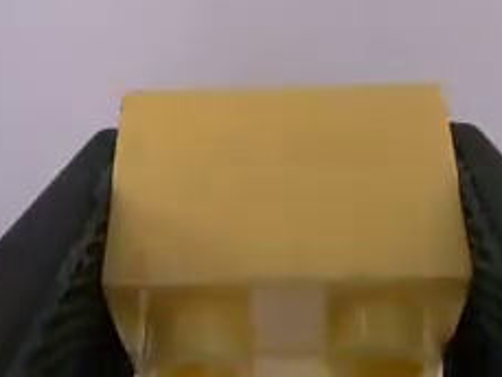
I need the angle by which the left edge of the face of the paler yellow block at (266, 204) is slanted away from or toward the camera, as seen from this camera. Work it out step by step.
Normal (right, down, forward): [-0.05, -0.33, -0.94]
Result: Away by 2°
